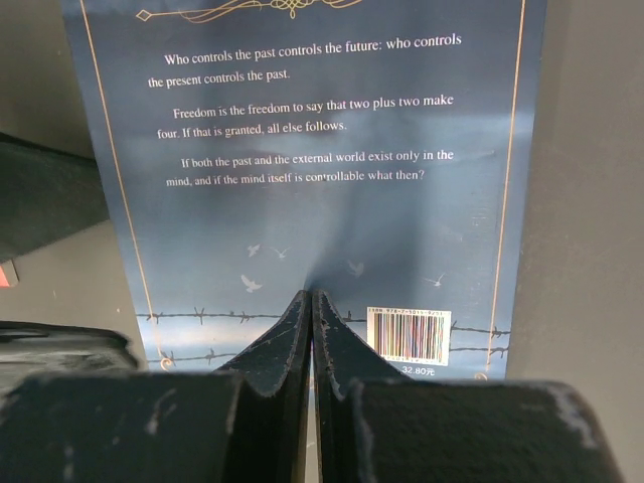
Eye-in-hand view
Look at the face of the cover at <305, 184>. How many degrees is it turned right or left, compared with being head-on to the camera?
Left by 10°
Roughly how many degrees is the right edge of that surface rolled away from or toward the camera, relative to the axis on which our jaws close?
Toward the camera by 8°
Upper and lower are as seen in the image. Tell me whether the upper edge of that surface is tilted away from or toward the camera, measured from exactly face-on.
Toward the camera
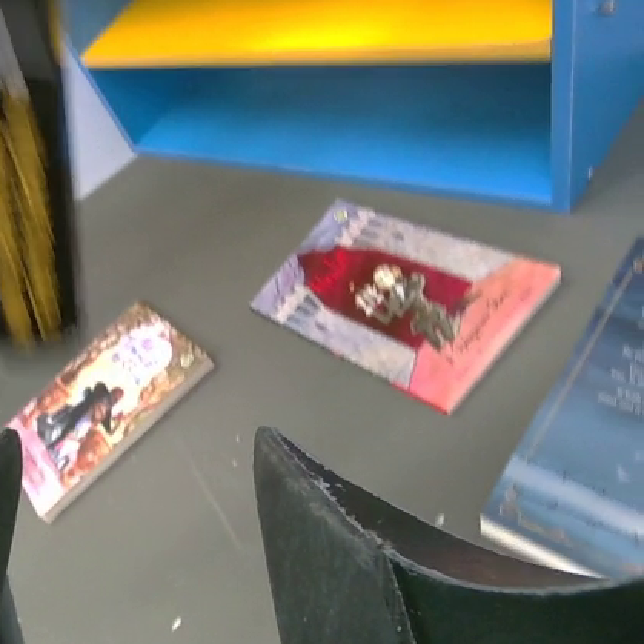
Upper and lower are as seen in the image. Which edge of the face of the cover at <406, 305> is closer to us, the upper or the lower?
The lower edge
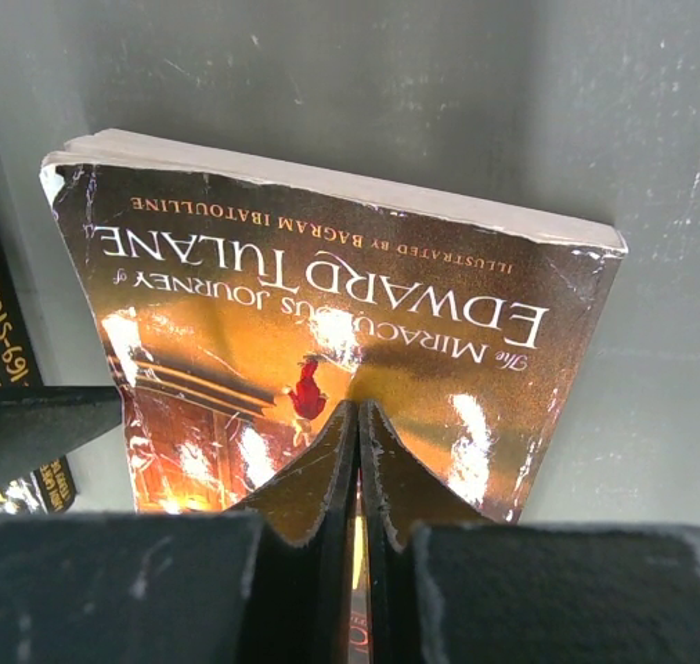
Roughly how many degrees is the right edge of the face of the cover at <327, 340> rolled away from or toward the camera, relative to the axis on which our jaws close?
Toward the camera by 14°
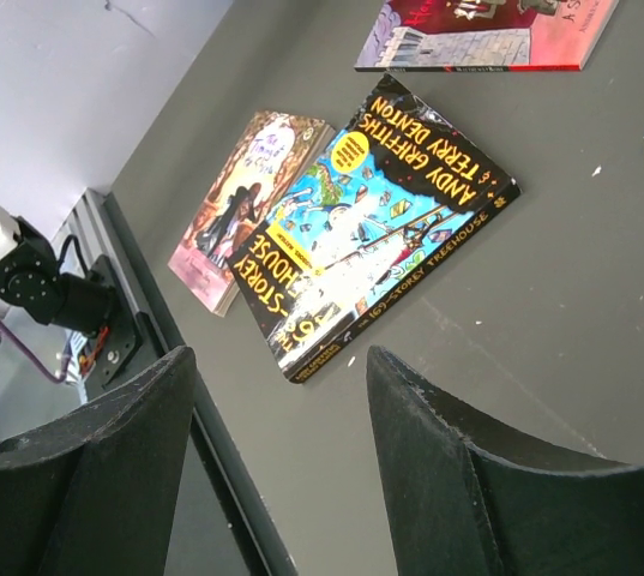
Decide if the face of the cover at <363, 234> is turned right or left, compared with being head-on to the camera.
Left
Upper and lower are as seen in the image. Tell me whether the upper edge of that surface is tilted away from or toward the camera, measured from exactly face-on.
Away from the camera
